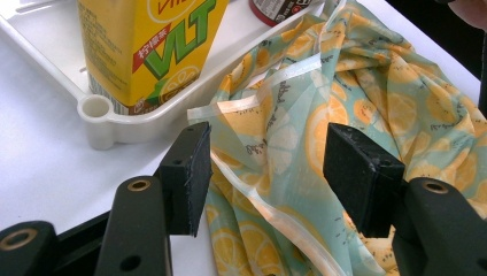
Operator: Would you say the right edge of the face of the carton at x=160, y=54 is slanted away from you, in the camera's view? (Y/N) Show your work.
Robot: Normal (right, down, forward): x=0.71, y=0.70, z=-0.08
Result: Y
